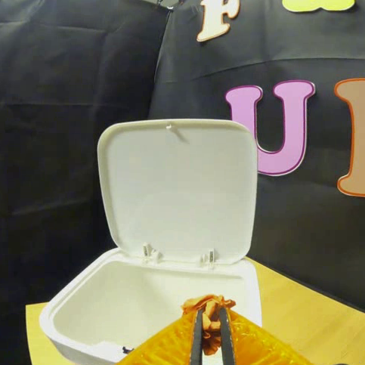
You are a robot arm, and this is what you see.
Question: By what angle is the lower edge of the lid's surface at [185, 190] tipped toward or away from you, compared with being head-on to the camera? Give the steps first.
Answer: Normal (right, down, forward): (-0.24, 0.23, -0.94)
Result: 16° away from me

